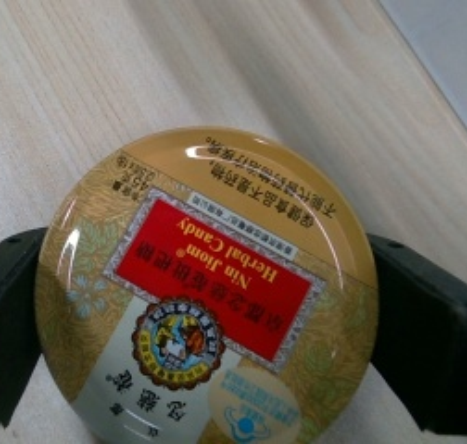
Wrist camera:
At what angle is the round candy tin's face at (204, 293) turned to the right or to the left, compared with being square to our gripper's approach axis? 1° left.
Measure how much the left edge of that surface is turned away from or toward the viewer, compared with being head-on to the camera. 6° toward.
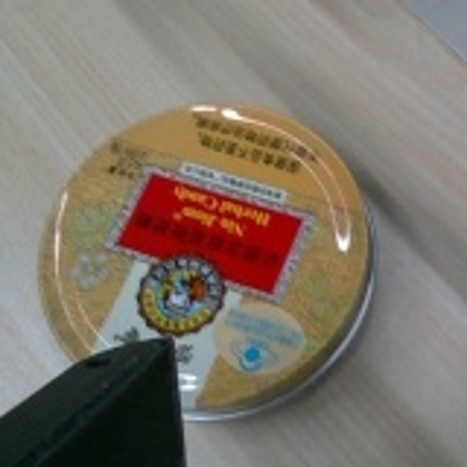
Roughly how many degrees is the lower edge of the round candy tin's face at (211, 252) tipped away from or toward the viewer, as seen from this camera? 23° toward.
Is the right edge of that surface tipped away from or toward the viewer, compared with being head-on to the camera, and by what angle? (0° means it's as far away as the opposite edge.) 18° toward.
